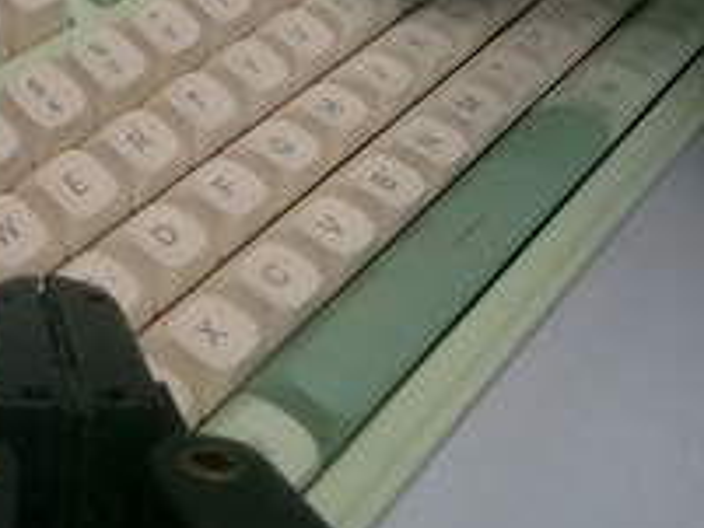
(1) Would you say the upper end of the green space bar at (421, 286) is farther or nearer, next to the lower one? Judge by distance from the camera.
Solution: farther
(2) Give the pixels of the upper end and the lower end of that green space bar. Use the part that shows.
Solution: (589, 110) and (280, 433)
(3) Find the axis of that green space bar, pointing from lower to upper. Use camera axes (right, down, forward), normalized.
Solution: [0.47, -0.51, 0.72]
